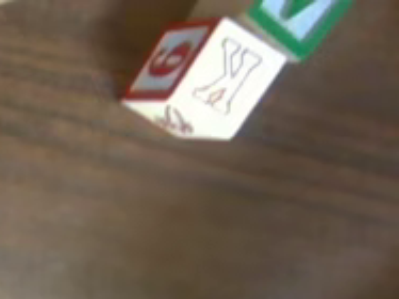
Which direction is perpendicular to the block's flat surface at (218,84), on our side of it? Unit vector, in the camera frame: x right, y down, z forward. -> x=0.58, y=0.12, z=-0.81
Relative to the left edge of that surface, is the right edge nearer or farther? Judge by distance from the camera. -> Farther
